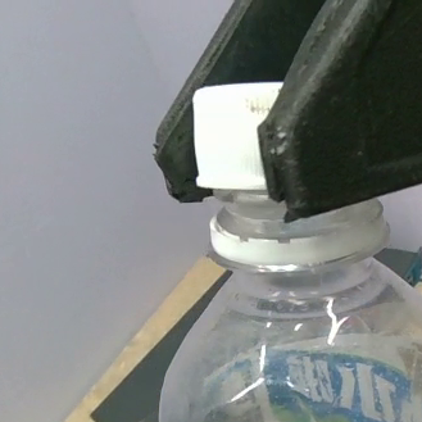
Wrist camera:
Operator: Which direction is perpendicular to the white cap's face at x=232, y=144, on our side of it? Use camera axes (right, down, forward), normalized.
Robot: [-0.60, 0.11, -0.79]
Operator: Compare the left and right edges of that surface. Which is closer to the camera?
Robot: Right.
